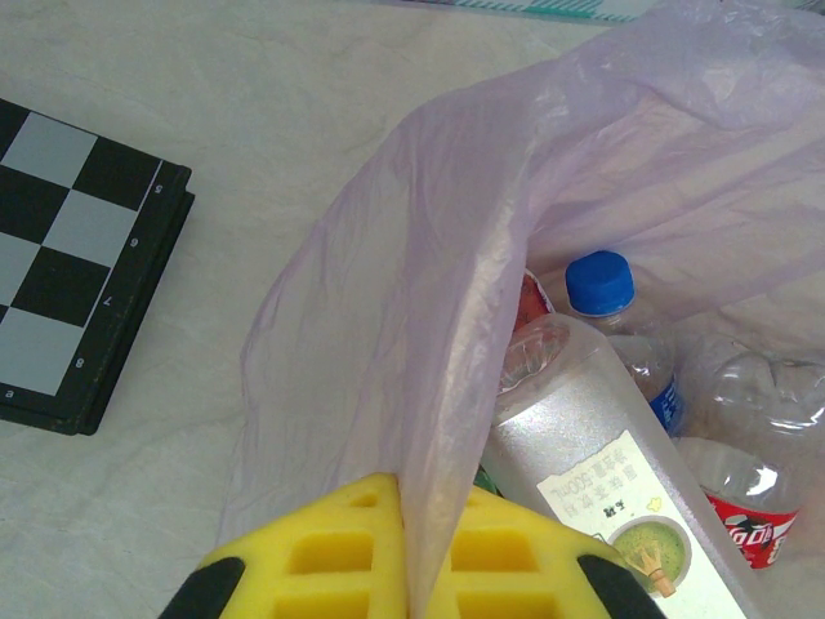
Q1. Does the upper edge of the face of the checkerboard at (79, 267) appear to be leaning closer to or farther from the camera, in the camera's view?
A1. farther

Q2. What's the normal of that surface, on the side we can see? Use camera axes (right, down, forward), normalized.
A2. (0.34, -0.23, -0.91)

